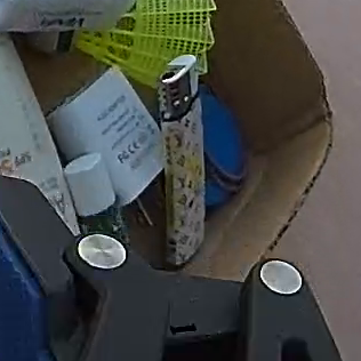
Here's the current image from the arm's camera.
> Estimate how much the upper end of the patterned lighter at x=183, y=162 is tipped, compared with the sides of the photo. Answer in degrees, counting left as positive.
2
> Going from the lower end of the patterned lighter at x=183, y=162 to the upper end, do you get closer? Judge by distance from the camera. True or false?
true
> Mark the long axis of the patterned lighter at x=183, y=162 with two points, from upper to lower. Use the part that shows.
x=175, y=57 and x=183, y=267
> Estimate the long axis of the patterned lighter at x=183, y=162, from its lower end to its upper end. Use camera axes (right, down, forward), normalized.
[-0.08, -0.87, -0.48]
